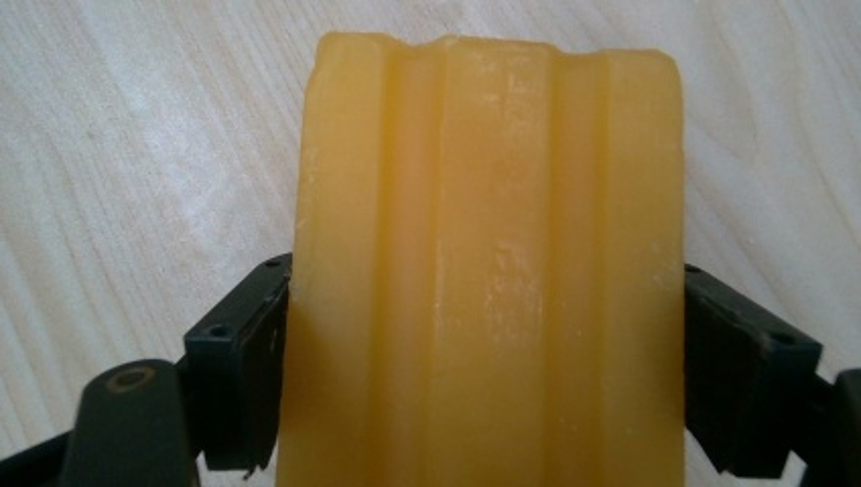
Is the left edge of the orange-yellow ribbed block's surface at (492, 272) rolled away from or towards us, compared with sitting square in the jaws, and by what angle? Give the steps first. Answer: Normal (right, down, forward): x=0.00, y=-0.05, z=-1.00
Line between the fingertips: x=1.00, y=0.01, z=0.01
Result: 1 degree away.
